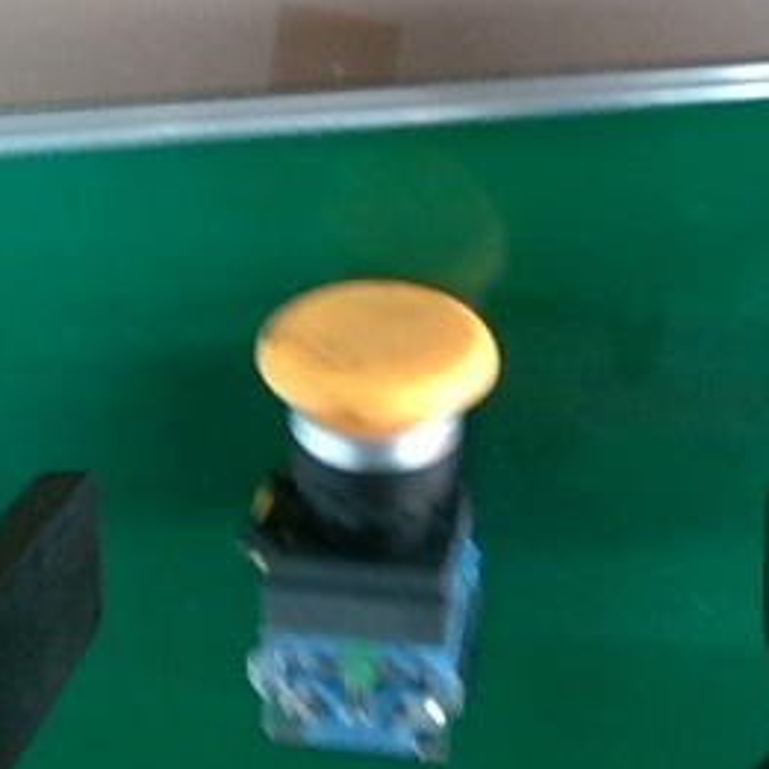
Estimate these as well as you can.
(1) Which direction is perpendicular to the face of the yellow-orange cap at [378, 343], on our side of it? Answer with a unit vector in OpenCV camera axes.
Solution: (-0.01, -0.82, -0.57)
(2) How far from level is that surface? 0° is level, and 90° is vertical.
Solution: 83°
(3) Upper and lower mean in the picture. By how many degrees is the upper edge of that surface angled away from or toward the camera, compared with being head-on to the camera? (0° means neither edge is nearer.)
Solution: 57° away from the camera
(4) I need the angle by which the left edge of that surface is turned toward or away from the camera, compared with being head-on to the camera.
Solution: 1° away from the camera
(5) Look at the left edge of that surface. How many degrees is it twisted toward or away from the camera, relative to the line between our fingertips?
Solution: 3° toward the camera
